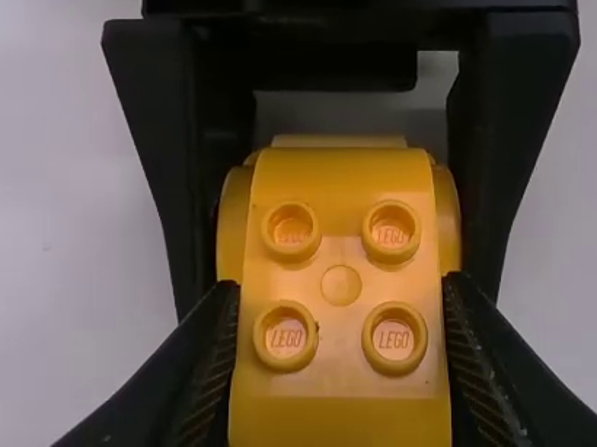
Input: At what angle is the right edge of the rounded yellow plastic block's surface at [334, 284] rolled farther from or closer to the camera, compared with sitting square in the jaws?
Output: 1° farther from the camera
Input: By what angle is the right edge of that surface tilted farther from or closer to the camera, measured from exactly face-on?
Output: 0°
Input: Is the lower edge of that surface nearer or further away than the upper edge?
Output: nearer
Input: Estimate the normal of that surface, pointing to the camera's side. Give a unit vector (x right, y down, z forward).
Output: x=-0.05, y=-0.35, z=-0.94
